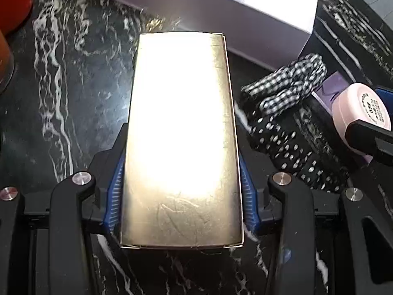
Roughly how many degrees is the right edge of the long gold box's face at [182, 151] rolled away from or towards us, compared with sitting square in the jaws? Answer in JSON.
{"direction": "towards", "degrees": 1}
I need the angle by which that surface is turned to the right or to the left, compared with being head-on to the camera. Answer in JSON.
{"direction": "right", "degrees": 1}
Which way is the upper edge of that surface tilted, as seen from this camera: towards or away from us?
away
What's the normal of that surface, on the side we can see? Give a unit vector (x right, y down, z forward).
x=0.06, y=-0.28, z=-0.96
